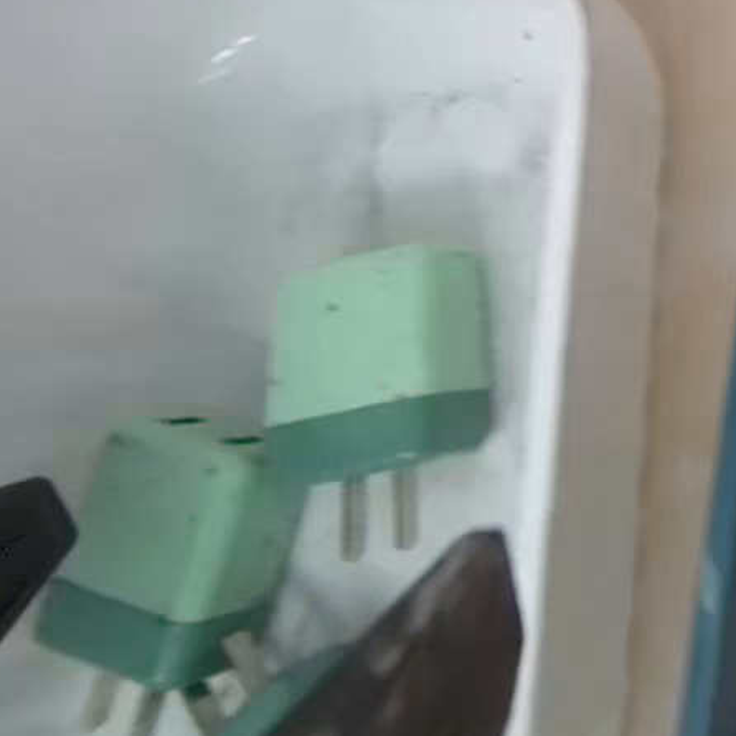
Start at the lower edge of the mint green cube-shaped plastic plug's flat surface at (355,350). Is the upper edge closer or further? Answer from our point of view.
Further
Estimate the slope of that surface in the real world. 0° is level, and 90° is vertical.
9°
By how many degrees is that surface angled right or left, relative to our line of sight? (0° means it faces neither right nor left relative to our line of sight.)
35° left
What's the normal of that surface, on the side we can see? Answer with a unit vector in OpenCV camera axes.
[-0.55, -0.18, -0.81]
